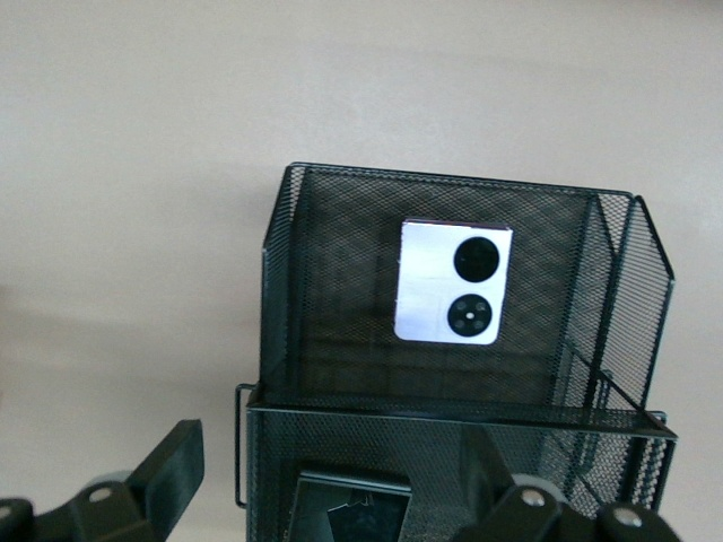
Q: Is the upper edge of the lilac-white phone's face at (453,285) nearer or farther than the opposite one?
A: Nearer
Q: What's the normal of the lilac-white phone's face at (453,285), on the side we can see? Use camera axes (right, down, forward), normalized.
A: [-0.02, 0.22, -0.98]
